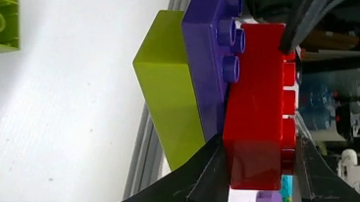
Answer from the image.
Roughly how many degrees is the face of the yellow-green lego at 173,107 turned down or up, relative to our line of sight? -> 45° down
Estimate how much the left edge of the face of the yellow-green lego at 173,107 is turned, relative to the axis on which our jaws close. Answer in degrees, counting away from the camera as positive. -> 7
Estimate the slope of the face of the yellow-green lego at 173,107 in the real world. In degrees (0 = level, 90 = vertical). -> 88°
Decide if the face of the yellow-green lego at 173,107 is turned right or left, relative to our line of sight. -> Left
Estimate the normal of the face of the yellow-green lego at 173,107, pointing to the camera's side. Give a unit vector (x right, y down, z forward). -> [-0.29, 0.67, -0.69]
